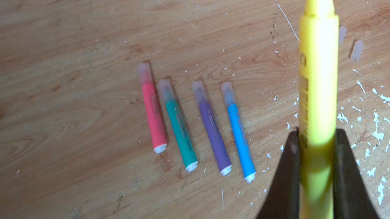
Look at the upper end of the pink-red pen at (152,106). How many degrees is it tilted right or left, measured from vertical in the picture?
Left by 12°.
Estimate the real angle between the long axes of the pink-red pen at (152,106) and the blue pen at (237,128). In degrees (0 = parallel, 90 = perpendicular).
6°.
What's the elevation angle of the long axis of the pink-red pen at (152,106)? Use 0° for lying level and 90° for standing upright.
1°.
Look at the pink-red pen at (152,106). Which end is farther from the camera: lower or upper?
Upper.
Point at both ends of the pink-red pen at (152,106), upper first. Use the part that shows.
(142,62) and (161,152)
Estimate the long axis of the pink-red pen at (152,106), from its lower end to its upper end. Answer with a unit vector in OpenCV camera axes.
[-0.33, -0.87, 0.36]
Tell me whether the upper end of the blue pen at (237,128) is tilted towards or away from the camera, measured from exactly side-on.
Away.
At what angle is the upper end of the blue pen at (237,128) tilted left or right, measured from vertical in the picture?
Left by 15°.
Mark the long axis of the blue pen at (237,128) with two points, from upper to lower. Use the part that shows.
(225,82) and (251,181)
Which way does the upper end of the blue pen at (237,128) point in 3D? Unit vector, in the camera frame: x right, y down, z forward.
[-0.24, -0.92, 0.31]
